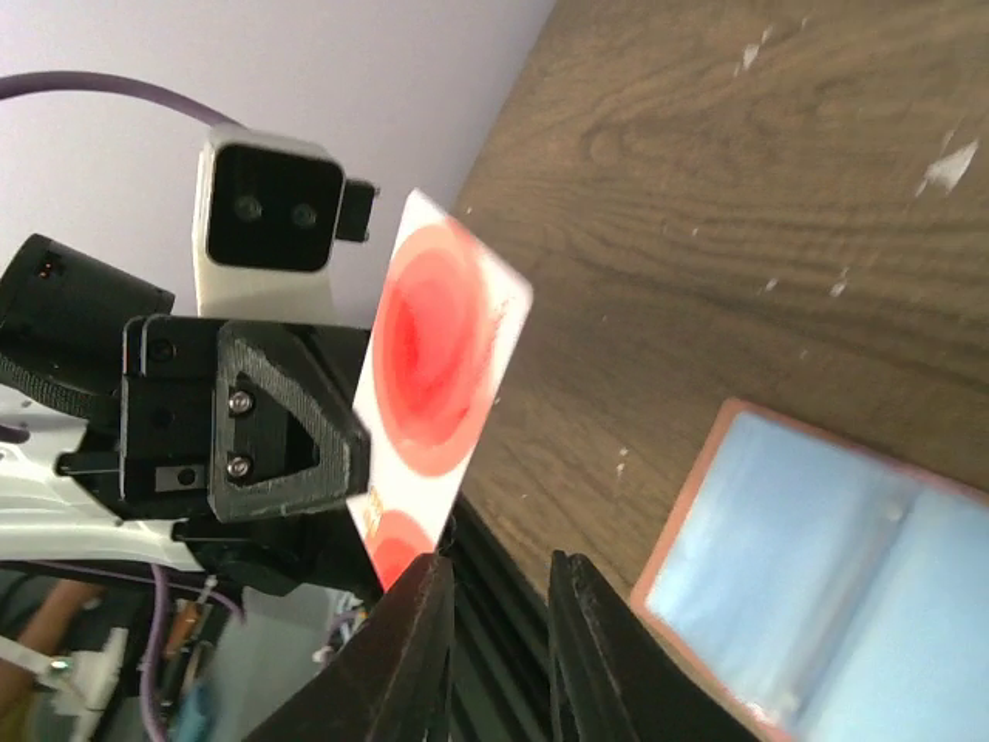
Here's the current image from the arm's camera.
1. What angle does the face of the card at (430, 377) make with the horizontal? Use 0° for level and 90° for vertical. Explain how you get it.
Normal (right, down, forward): [-0.81, -0.01, -0.58]
Up: [-0.79, -0.36, -0.50]
Result: 21 degrees
